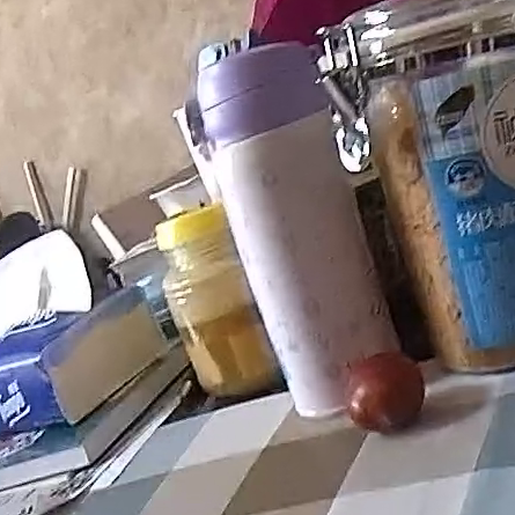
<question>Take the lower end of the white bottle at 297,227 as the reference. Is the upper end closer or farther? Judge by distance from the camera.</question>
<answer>Closer</answer>
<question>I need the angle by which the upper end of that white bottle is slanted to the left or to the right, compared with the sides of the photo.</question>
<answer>13° left</answer>
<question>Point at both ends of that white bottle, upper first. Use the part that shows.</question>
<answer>259,45 and 346,410</answer>
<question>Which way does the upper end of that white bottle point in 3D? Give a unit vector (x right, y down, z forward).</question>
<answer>[-0.30, -0.94, -0.15]</answer>
